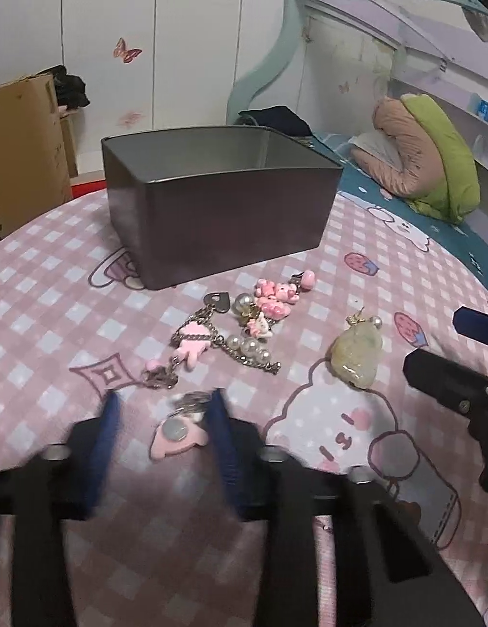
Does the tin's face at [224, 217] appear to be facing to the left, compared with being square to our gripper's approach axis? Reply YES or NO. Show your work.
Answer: Normal (right, down, forward): [0.51, 0.70, -0.50]
Fingers: [-0.26, -0.23, 0.94]
Result: NO
